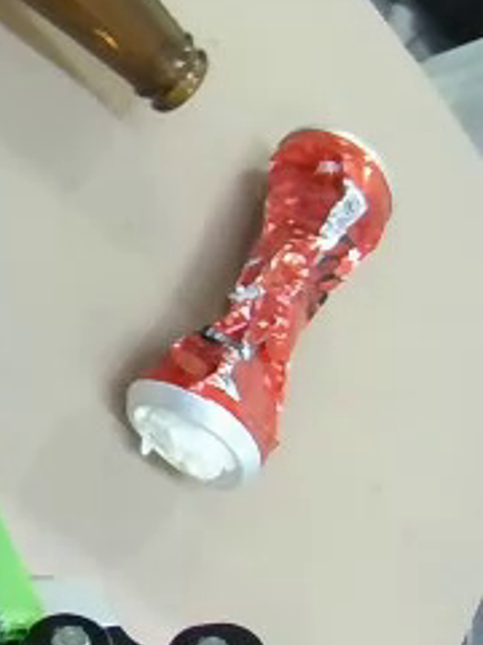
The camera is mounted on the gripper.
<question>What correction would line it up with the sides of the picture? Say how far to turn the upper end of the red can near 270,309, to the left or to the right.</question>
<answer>turn it left by 27°</answer>
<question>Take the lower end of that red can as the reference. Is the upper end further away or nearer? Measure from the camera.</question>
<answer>further away</answer>
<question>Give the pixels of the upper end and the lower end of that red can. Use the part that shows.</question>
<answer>351,135 and 175,476</answer>
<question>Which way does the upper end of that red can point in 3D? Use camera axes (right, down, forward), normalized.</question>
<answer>x=0.43, y=-0.75, z=0.49</answer>
